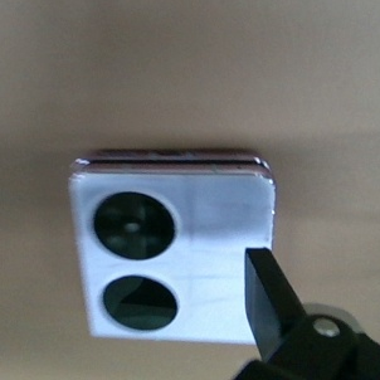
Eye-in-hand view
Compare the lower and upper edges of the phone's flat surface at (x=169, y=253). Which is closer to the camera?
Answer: upper
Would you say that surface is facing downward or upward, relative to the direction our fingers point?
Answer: down
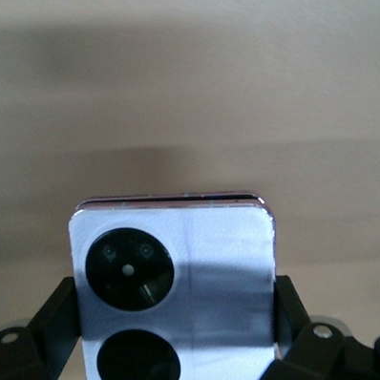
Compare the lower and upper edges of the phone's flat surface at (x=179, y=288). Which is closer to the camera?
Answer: upper
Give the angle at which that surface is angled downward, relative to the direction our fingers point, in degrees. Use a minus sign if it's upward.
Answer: 3
